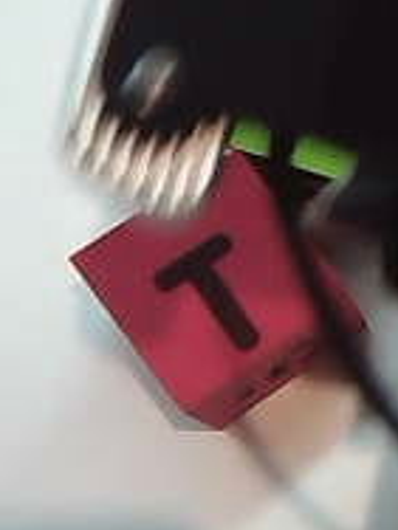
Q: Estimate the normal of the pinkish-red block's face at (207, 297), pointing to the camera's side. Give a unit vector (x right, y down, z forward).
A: (-0.22, -0.20, -0.96)
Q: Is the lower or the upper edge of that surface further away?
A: upper
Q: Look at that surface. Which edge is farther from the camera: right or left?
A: left
